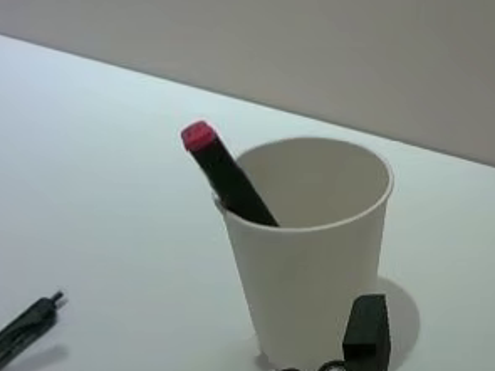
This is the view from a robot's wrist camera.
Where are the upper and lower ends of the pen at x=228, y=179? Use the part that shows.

x=187, y=126 and x=268, y=231

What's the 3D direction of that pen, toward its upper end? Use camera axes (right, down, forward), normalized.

(-0.49, -0.68, -0.55)

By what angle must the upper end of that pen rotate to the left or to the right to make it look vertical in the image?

Turn it right by 38 degrees

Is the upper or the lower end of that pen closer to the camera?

Upper

